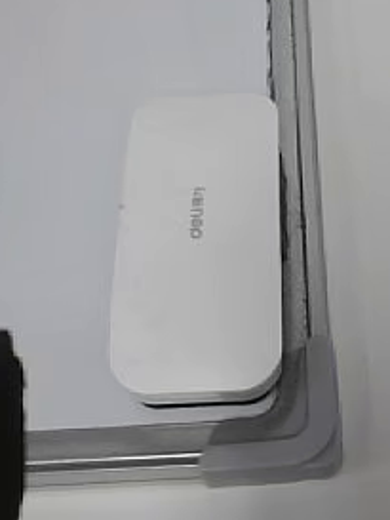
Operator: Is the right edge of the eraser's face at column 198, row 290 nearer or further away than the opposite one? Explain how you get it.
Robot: Normal (right, down, forward): (-0.14, -0.60, -0.78)
Result: nearer
